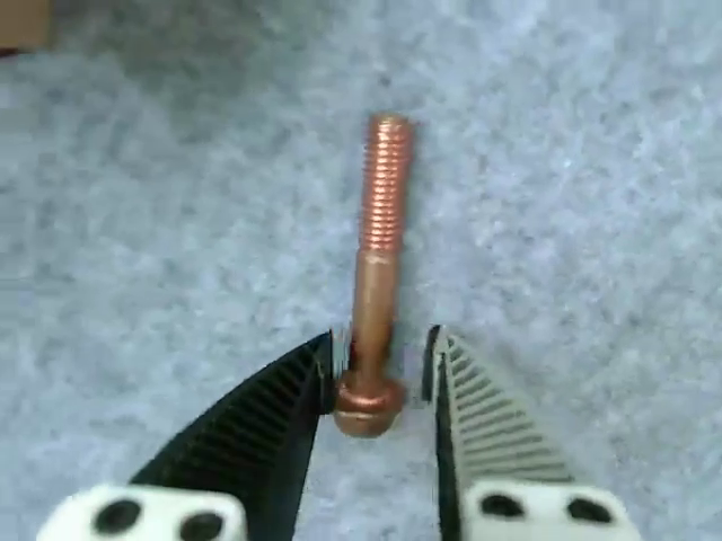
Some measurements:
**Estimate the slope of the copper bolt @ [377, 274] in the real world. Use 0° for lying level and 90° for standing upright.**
3°.

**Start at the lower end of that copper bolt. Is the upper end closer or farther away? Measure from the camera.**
Closer.

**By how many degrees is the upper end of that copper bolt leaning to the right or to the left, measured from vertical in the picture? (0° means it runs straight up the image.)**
Right by 5°.

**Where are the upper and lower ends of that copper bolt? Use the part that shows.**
[391, 114] and [362, 437]

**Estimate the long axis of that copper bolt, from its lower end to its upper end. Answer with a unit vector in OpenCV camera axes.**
x=0.07, y=-0.91, z=-0.40

